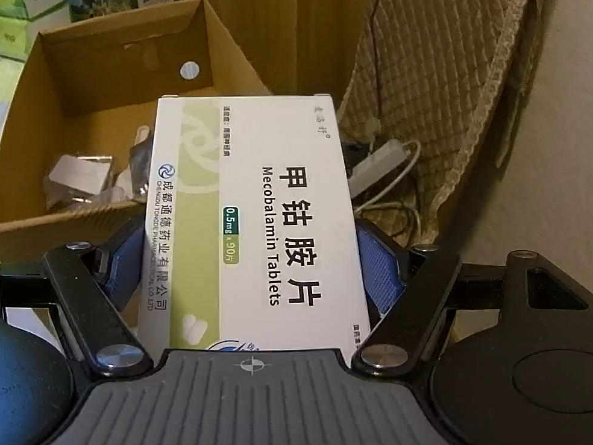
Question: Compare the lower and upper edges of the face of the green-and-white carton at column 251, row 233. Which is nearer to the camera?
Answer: Lower

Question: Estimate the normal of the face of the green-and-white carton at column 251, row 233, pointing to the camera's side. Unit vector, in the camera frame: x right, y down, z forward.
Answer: [0.12, -0.45, -0.88]

